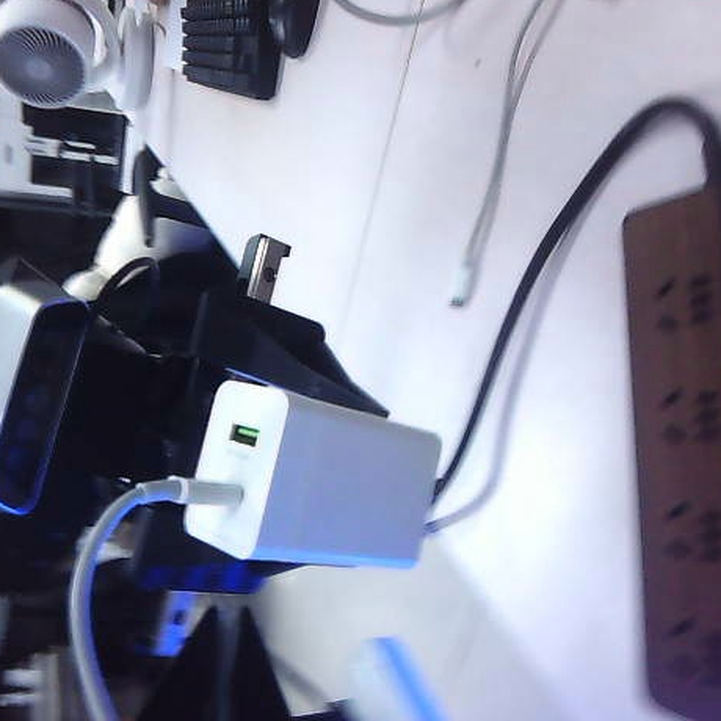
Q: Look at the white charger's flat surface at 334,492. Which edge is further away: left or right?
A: right
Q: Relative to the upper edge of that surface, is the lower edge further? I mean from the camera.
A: yes
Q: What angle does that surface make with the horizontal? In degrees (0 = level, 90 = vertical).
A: 73 degrees
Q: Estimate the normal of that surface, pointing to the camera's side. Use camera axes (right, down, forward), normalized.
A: x=0.70, y=0.11, z=-0.70
